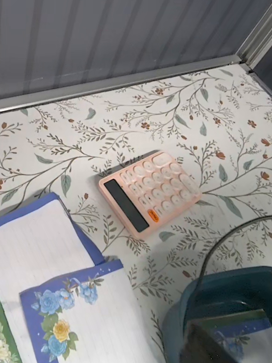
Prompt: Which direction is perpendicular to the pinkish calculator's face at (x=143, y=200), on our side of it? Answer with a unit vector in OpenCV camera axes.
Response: [0.41, -0.54, -0.73]

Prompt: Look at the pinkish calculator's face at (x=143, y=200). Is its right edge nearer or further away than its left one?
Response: Further away.

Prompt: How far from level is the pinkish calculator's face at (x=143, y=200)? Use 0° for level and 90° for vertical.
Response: 3°.

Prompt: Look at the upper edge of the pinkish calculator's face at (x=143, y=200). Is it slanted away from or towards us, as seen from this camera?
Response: Away.

